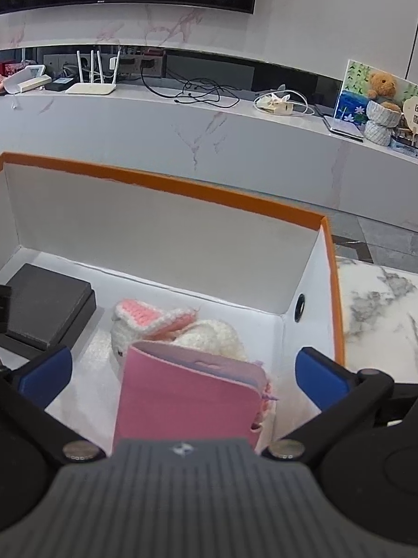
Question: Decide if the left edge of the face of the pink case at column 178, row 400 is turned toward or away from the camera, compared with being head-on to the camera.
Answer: Away

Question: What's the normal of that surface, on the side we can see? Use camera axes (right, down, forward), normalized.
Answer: [-0.14, -0.07, -0.99]

